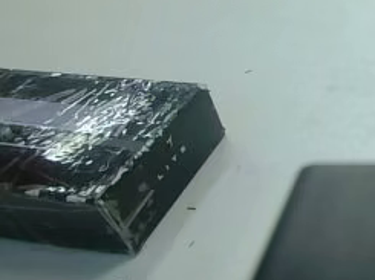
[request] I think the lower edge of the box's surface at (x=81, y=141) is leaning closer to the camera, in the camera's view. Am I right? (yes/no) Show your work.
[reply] Normal (right, down, forward): (-0.36, -0.73, -0.58)
Result: yes
